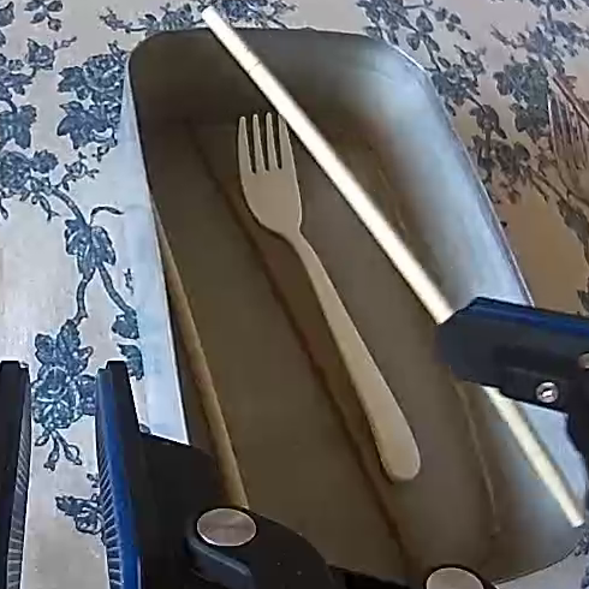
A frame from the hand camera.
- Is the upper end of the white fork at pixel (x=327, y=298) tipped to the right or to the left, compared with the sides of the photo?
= left
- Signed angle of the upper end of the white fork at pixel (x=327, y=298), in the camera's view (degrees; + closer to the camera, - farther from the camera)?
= -20
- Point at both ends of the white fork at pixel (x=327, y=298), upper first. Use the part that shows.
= (x=234, y=121) and (x=412, y=478)
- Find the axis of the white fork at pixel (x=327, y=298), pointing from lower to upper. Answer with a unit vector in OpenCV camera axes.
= [-0.42, -0.84, 0.34]
